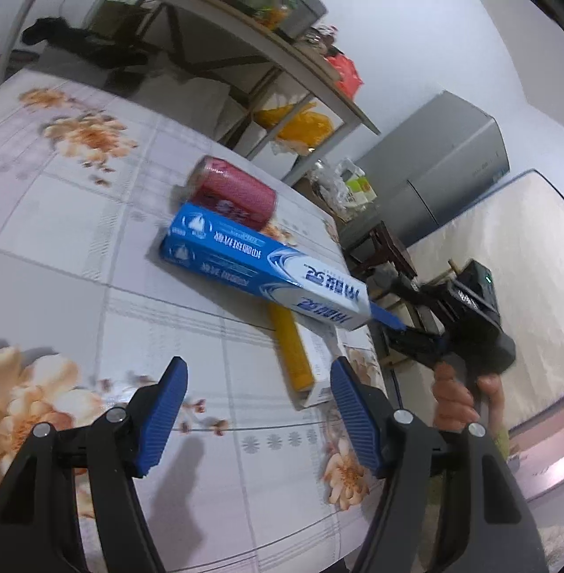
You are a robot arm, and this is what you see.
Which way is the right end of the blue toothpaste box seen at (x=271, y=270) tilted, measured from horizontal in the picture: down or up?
down
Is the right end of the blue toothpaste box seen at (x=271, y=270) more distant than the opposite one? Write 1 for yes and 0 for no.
1
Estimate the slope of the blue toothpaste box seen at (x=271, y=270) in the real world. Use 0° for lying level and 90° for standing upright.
10°
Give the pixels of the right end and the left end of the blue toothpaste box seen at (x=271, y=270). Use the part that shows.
(x=371, y=317) and (x=169, y=227)
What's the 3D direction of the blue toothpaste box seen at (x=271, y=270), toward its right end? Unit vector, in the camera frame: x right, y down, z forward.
(0.85, 0.37, 0.38)
